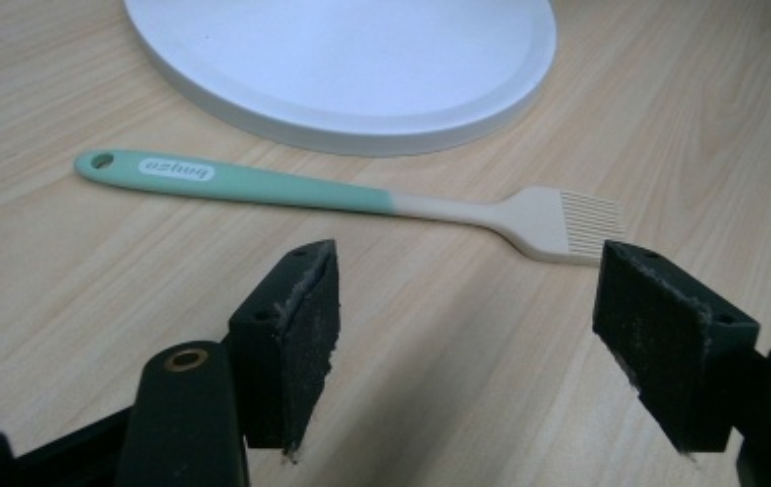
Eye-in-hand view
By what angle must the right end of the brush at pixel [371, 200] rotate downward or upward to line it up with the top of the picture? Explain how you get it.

Ends: right [621, 234]; left [76, 161]
Result: Turn it up by 8°.

